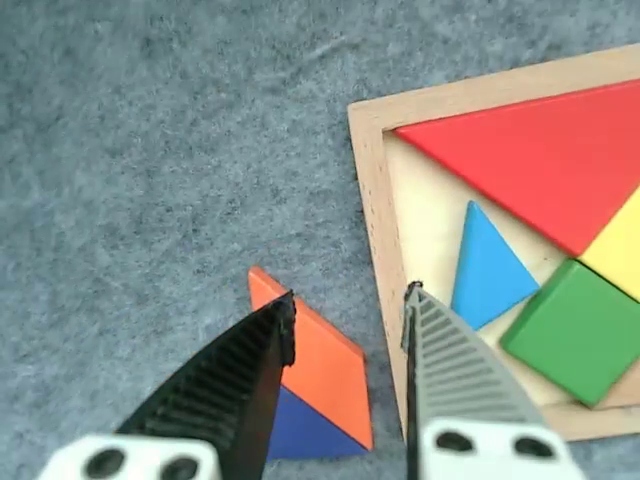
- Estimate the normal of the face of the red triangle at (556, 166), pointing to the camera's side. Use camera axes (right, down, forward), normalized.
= [-0.08, 0.17, -0.98]
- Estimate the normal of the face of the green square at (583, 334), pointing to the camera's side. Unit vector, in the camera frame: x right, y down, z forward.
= [-0.12, 0.17, -0.98]
